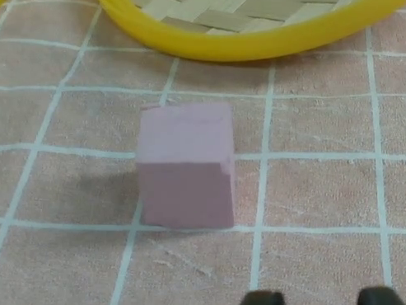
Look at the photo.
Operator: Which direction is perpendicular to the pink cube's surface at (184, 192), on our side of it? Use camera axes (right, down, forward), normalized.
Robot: [-0.09, 0.67, -0.74]
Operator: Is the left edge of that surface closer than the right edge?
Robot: No.
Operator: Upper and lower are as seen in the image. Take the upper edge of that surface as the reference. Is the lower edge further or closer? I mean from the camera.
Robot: Further.
